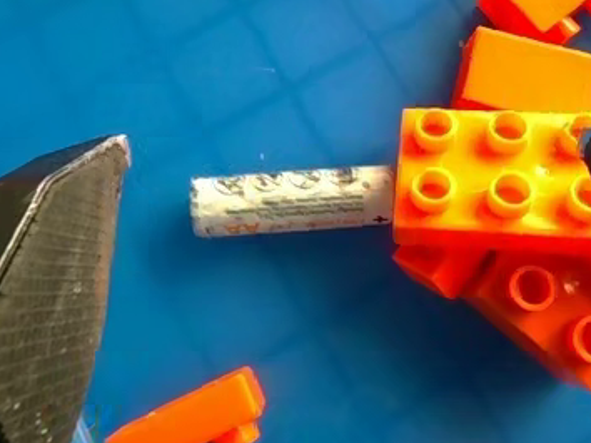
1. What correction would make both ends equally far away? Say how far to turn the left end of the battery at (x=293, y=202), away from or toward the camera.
Turn it toward the camera by 2°.
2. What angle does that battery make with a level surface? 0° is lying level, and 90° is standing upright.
0°.
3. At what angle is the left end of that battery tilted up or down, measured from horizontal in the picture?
Down by 5°.
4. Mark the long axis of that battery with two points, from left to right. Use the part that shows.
(x=190, y=211) and (x=395, y=193)
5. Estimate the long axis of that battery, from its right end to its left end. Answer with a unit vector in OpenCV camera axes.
x=-1.00, y=0.09, z=0.03
